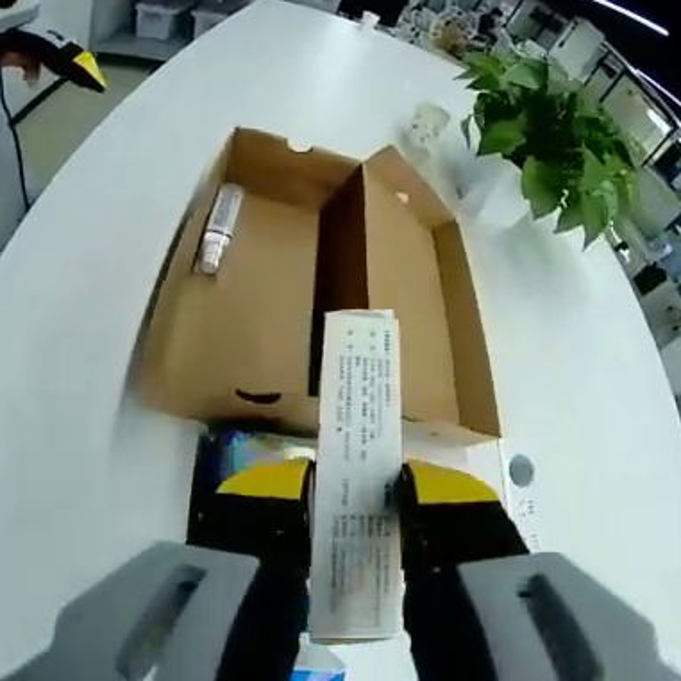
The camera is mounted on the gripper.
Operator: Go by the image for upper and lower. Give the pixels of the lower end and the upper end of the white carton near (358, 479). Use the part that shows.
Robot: (358, 642) and (358, 311)
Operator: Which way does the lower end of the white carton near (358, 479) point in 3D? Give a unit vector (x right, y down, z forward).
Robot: x=-0.02, y=0.90, z=-0.43
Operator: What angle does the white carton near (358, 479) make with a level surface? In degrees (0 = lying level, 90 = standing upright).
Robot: 5 deg
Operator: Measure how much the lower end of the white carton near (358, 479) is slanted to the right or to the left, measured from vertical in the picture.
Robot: 0 deg
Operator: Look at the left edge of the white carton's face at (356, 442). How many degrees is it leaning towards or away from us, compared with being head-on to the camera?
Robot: 10 deg towards
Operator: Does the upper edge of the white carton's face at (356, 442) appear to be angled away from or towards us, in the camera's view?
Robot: away
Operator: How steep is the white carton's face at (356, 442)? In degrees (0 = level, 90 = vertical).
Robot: 13 deg
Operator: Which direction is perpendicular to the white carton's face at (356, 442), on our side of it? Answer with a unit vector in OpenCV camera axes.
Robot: x=0.14, y=-0.44, z=-0.89
